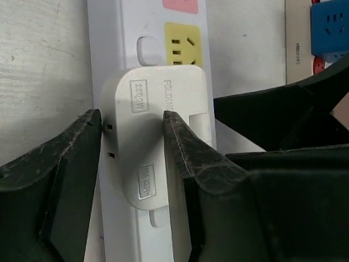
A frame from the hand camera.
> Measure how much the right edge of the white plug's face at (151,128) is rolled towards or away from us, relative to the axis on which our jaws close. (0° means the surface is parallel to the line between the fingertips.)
33 deg away
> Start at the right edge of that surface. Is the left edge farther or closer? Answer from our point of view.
closer
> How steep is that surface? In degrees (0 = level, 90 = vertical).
13 deg
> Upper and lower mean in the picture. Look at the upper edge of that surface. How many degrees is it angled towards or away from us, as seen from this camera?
5 deg towards
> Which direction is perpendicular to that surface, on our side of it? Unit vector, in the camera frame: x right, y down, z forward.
[0.62, 0.07, -0.78]
